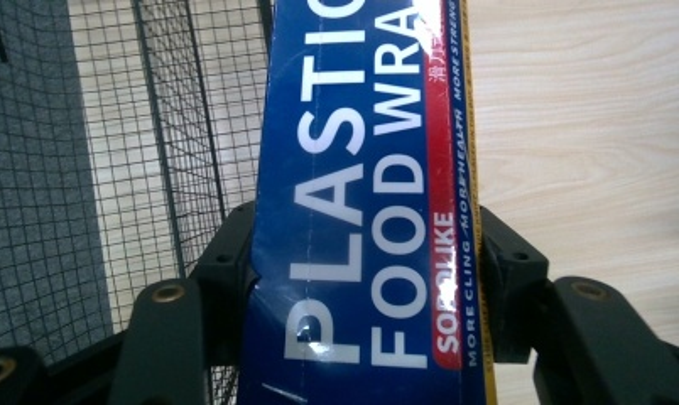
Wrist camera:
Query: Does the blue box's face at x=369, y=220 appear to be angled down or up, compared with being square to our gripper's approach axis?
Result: Up.
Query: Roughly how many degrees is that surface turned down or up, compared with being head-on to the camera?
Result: 13° up.
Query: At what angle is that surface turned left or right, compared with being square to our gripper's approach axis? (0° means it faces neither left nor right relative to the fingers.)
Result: 10° left.
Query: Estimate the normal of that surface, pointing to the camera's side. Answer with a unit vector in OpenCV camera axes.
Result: (-0.10, -0.27, -0.96)
